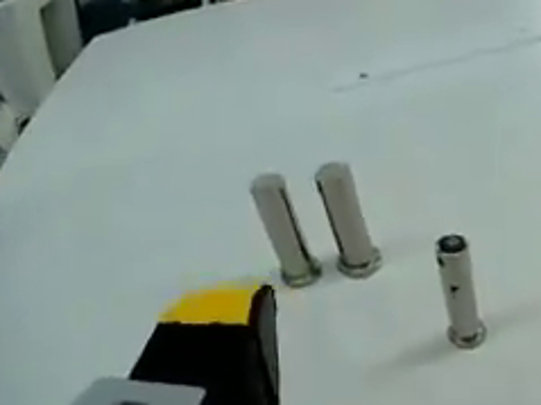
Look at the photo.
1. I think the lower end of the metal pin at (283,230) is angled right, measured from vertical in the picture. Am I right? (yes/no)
Yes
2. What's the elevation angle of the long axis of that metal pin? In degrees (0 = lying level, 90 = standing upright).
88°
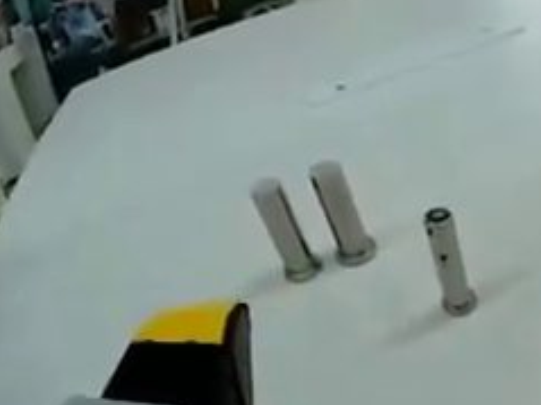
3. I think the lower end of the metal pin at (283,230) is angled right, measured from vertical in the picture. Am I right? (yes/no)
Yes
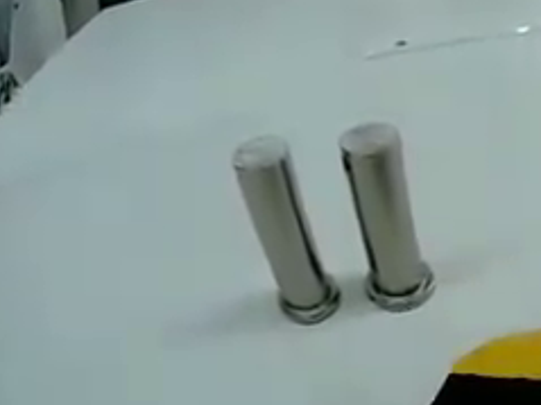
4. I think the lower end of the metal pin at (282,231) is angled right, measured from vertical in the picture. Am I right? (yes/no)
Yes
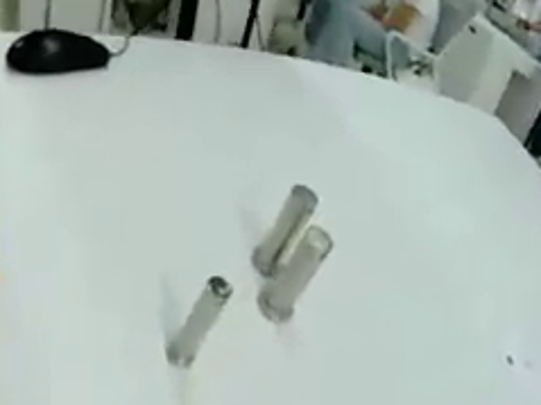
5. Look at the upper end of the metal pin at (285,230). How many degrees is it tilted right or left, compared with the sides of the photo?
Right by 31°
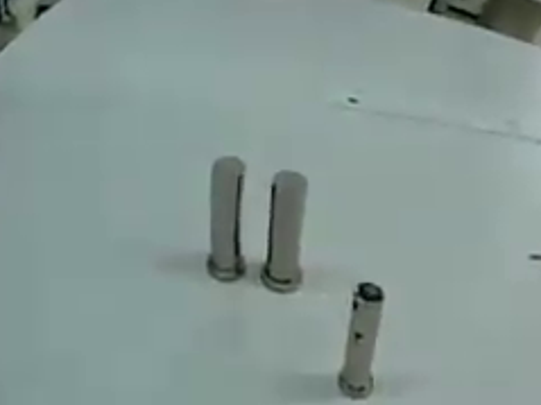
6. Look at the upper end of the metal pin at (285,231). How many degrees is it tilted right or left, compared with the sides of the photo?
Right by 4°
